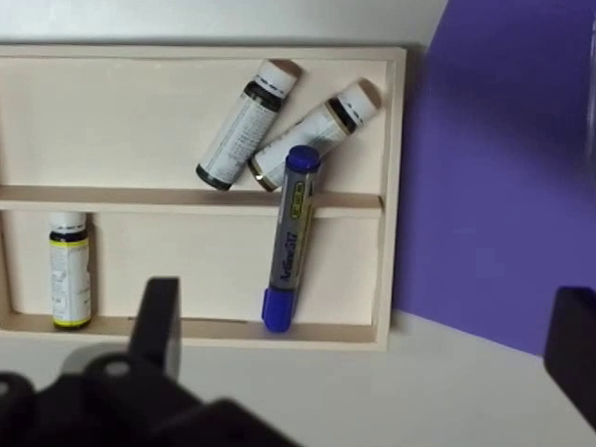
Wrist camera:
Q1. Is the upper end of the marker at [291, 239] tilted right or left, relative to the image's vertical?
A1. Right.

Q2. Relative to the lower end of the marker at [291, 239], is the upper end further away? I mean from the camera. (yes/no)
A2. No.

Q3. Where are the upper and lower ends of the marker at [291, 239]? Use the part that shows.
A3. [306, 146] and [275, 332]

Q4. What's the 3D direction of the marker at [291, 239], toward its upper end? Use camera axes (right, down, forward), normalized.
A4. [0.14, -0.79, -0.60]

